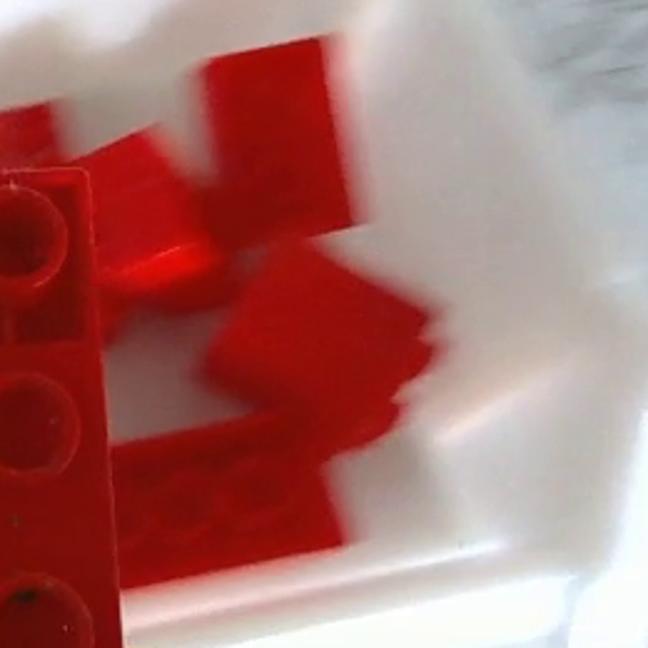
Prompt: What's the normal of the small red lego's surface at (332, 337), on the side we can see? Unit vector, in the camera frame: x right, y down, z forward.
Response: [0.23, -0.32, -0.92]

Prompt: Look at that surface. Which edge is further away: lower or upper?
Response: the upper edge

